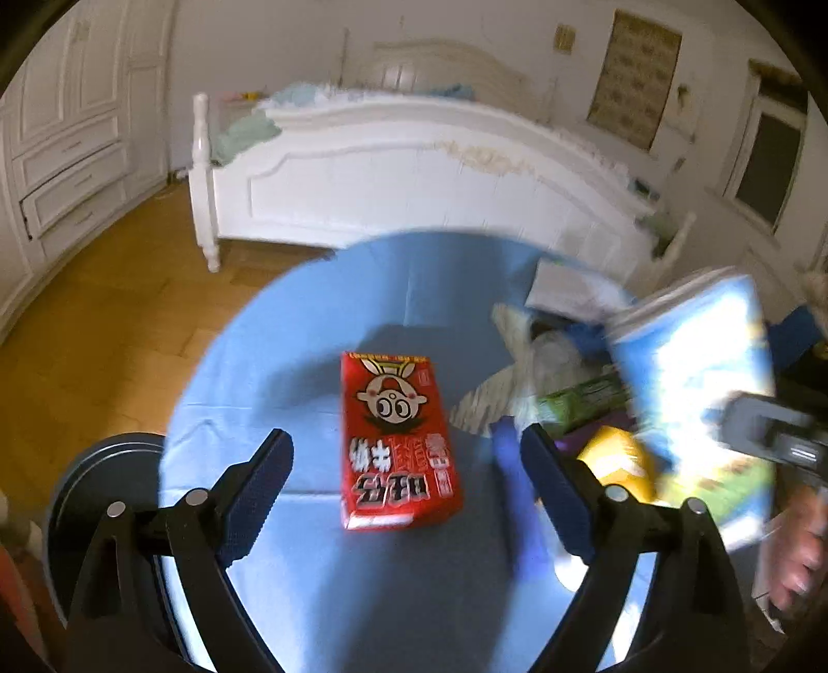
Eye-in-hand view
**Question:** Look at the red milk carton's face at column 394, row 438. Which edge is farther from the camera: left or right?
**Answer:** The right edge.

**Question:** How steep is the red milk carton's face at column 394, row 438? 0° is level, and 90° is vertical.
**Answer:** 2 degrees.

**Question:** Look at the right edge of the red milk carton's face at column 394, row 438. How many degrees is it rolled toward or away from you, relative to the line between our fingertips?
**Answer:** Away from me by 14 degrees.

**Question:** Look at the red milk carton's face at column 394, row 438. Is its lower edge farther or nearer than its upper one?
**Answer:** Nearer.

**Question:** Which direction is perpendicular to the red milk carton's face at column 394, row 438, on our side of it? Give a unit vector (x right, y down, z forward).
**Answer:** (0.27, -0.70, -0.66)

